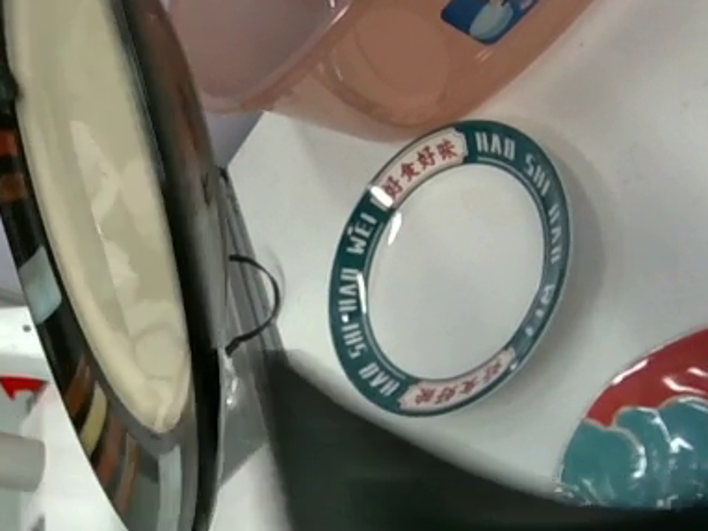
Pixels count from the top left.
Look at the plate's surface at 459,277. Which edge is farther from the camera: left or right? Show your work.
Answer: Normal (right, down, forward): [-0.74, -0.25, -0.62]
Result: the left edge
